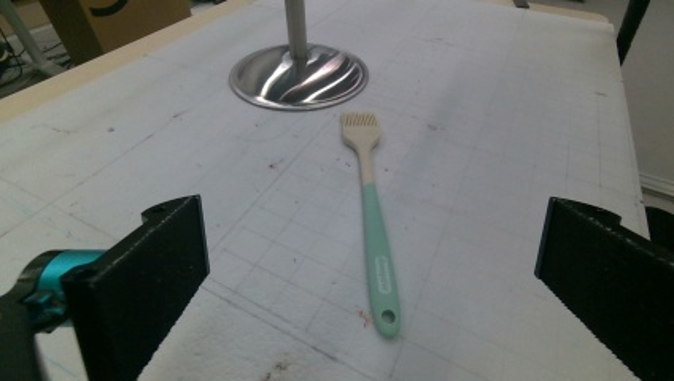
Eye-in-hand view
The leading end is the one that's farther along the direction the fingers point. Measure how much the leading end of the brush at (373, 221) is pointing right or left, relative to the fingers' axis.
Left by 2°.

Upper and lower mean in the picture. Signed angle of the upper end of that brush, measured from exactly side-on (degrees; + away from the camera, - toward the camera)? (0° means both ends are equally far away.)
44

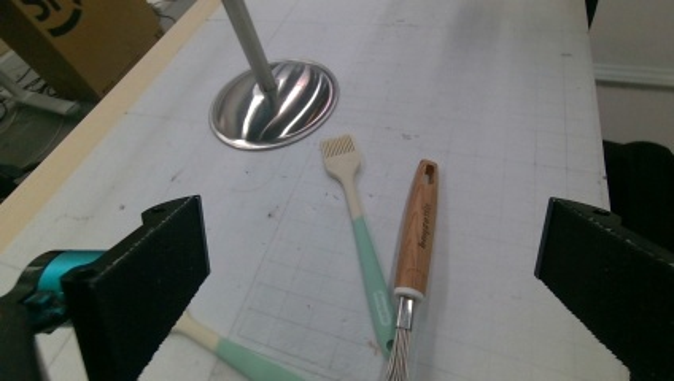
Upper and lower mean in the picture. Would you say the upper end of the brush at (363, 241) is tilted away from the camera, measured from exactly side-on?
Yes.

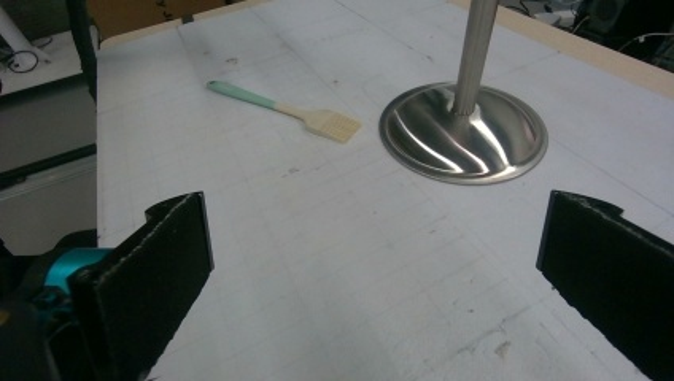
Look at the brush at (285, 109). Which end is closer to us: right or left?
Right.

